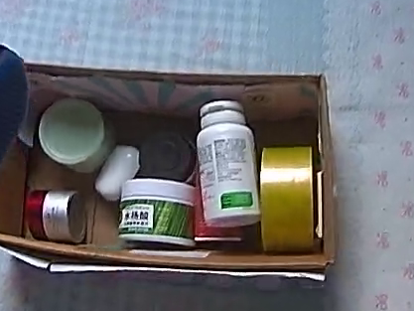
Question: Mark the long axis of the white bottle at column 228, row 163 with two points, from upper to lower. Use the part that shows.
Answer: column 221, row 100 and column 236, row 226

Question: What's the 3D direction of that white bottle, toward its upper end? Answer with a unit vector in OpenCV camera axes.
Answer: (-0.08, -0.94, 0.34)

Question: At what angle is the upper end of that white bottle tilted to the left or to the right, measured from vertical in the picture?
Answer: 7° to the left

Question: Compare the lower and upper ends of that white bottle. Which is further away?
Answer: the upper end

